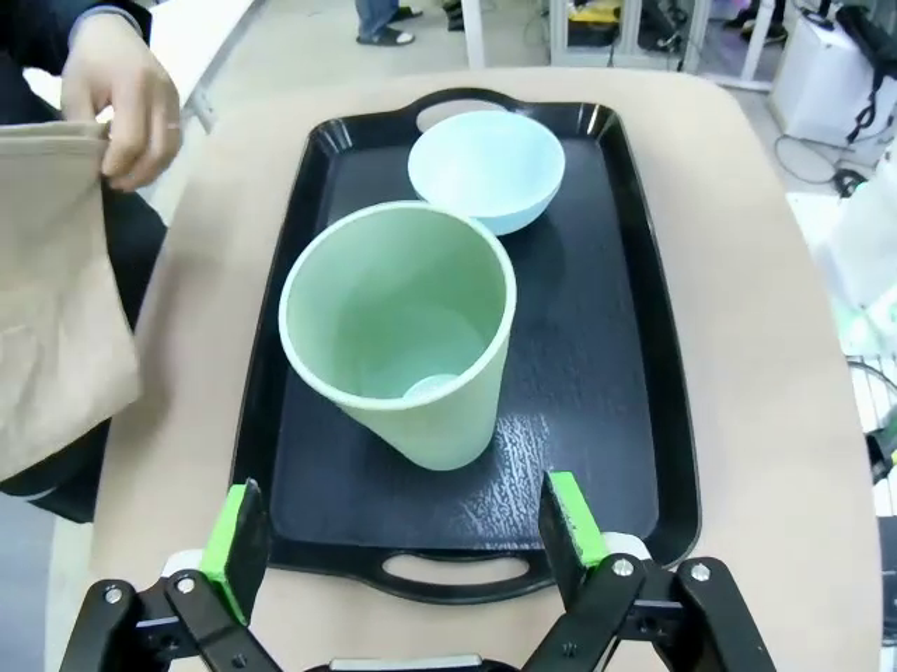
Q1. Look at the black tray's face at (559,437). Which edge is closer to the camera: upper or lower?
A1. lower

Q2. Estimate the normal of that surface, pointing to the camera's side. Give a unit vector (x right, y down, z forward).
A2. [-0.10, -0.46, -0.88]

